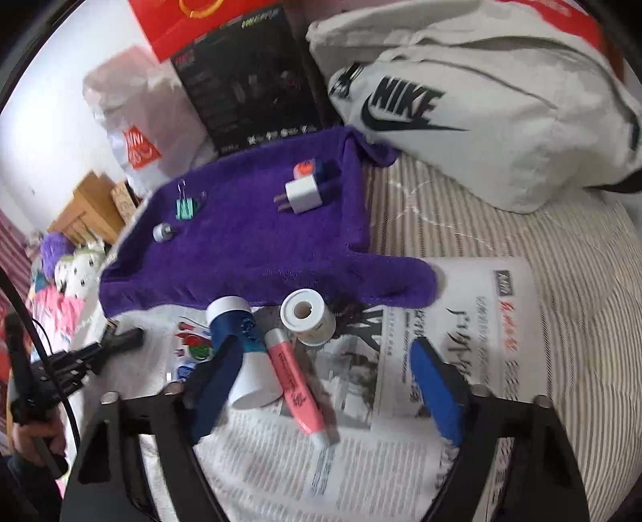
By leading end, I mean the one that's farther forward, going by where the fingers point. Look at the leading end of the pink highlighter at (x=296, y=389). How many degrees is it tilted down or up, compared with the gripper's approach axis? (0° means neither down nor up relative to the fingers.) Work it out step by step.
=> Ends: upper (x=273, y=328); lower (x=322, y=447)
Axis, lower to upper (right, down, forward): x=-0.39, y=-0.67, z=0.63
Fingers: x=0.02, y=-0.21, z=0.98
Result: Up by 35 degrees.
